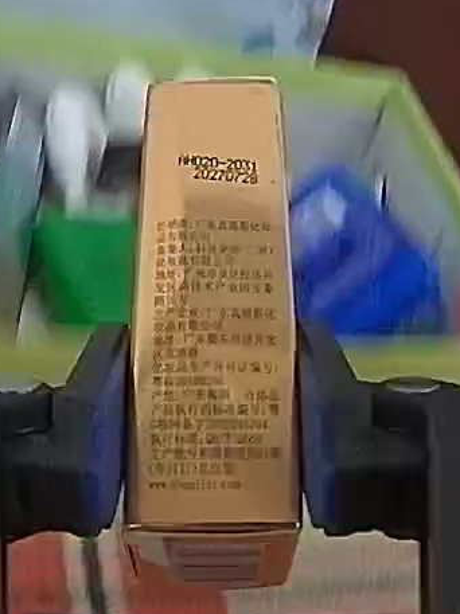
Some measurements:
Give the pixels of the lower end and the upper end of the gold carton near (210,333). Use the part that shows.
(203,586) and (217,78)
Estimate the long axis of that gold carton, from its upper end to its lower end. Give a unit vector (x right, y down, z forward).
(-0.01, 0.86, -0.51)
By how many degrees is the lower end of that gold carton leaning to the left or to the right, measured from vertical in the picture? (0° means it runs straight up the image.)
2 deg to the left
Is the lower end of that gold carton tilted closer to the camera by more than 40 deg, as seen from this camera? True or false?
False
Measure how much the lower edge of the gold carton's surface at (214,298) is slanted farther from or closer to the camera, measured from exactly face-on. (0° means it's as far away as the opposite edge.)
32 deg closer to the camera
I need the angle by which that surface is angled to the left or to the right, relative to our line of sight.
4 deg to the left
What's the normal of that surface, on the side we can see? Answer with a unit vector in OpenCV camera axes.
(-0.05, -0.52, -0.85)
